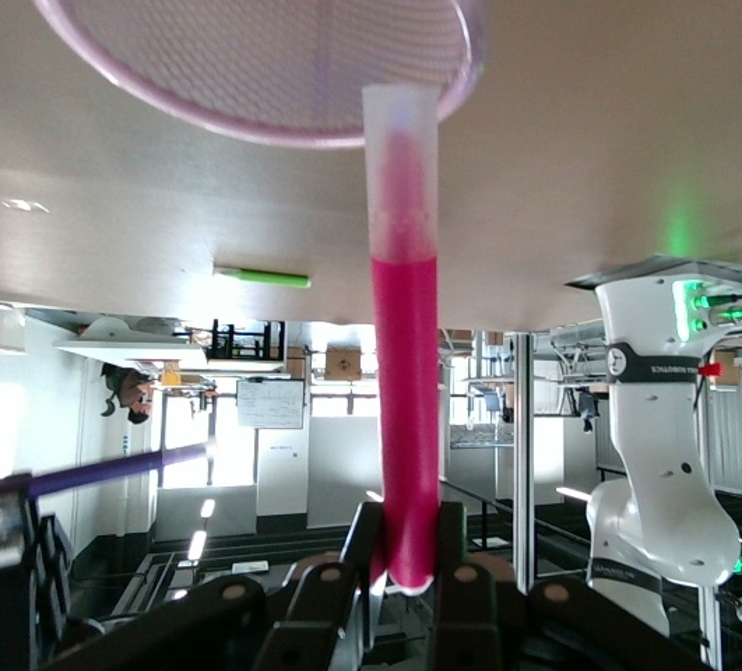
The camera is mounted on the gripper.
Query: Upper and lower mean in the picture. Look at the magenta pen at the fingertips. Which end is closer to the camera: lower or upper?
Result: The upper end
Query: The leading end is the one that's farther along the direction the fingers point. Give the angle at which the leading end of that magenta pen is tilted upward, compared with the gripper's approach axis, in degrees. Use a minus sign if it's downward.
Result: -74
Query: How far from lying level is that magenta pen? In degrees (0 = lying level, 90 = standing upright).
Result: 61 deg
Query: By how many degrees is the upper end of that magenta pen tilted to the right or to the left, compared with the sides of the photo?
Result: To the left by 1 deg
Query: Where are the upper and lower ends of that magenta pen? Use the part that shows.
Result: (402, 84) and (411, 593)
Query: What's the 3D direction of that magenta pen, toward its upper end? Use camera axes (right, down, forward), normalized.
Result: [-0.04, -0.92, -0.38]
